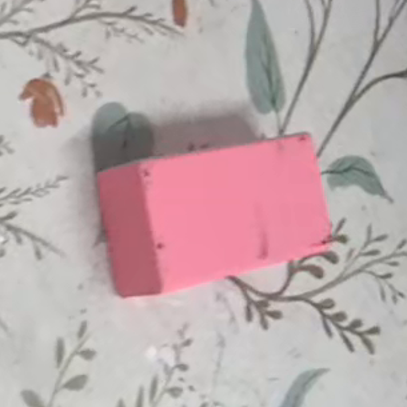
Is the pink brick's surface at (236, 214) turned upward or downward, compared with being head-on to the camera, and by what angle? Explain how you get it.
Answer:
Normal (right, down, forward): [0.73, -0.09, -0.68]
Result: 7 degrees up
